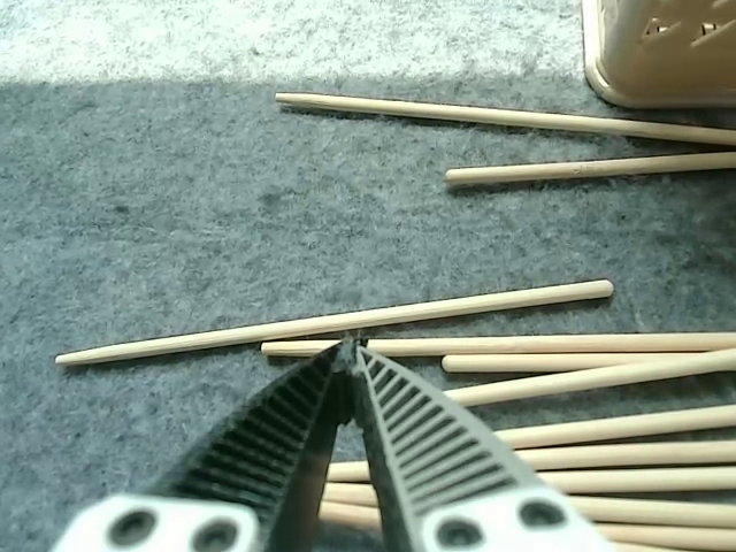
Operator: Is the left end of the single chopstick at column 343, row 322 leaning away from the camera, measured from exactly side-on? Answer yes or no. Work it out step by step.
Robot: Ends: left column 55, row 360; right column 613, row 286
Axis, right to left (right, down, forward): (-0.99, 0.14, 0.09)
Result: Yes
